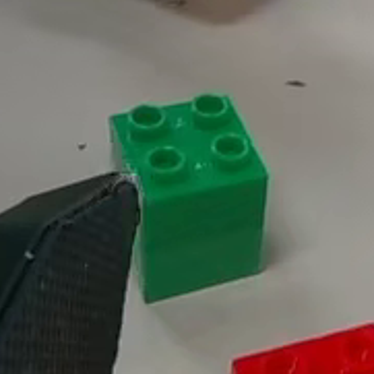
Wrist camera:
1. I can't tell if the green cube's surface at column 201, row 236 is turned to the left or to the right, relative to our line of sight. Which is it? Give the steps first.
Normal (right, down, forward): (0.30, 0.66, -0.69)
Result: Right
